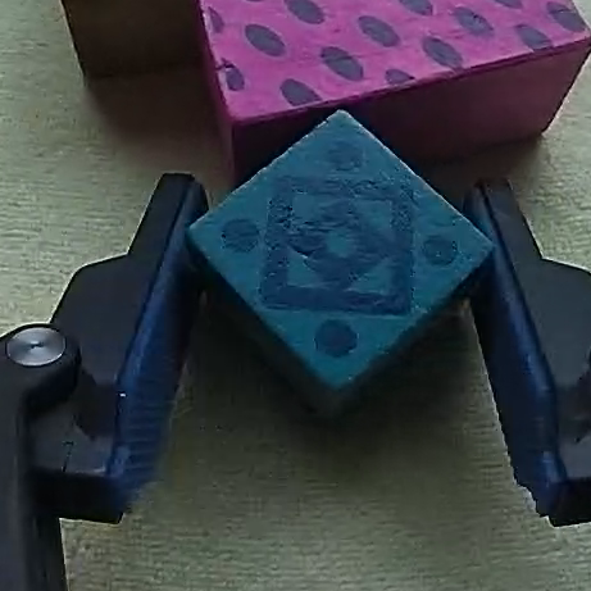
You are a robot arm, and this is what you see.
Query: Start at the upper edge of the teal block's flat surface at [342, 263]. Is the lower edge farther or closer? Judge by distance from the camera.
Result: closer
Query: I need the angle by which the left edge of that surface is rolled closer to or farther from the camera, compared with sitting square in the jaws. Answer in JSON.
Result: {"direction": "closer", "degrees": 2}
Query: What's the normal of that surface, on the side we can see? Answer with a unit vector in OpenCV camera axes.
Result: x=0.00, y=-0.27, z=-0.96
